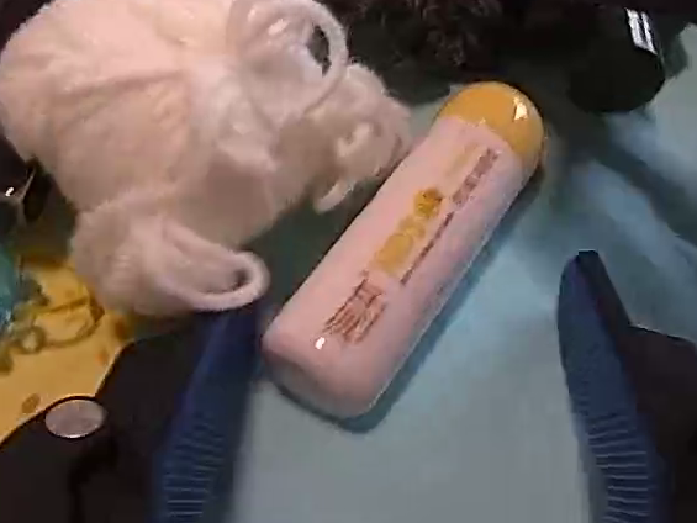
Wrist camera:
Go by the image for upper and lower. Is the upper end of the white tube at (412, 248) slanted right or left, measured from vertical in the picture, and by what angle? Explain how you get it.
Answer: Ends: upper (521, 94); lower (299, 399)
Result: 36 degrees right
